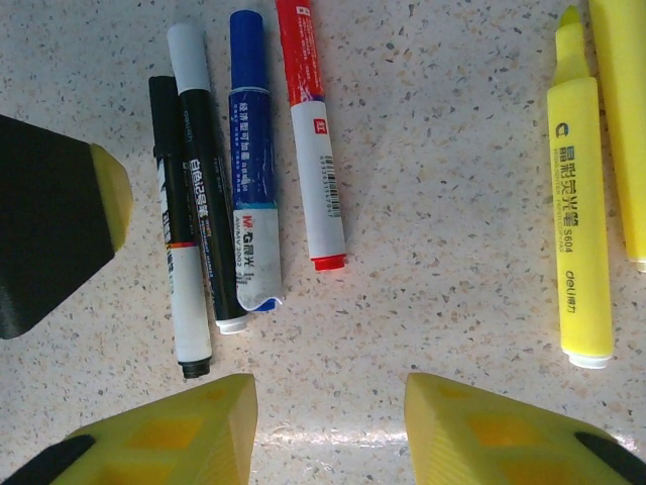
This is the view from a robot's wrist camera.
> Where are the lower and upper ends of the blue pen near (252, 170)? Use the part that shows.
(258, 311) and (245, 10)
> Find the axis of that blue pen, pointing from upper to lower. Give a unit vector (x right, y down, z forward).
(0.04, 1.00, 0.04)
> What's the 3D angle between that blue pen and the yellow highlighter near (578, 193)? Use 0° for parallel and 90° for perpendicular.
3 degrees
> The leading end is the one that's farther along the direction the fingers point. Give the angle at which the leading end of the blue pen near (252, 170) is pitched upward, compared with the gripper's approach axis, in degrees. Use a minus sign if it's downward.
67
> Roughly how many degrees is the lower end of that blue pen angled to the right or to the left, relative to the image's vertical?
right by 3 degrees
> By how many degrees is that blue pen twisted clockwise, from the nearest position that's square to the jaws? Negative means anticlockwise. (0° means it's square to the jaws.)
-2
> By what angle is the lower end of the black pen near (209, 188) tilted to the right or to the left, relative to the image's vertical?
right by 8 degrees
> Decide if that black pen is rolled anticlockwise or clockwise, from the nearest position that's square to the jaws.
anticlockwise
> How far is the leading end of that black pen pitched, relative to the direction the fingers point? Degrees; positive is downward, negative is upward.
-64
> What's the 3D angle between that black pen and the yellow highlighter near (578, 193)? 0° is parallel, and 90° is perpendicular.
4 degrees
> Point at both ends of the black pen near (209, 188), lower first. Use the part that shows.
(230, 333) and (185, 23)
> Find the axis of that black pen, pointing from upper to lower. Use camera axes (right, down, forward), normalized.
(0.15, 0.99, 0.00)
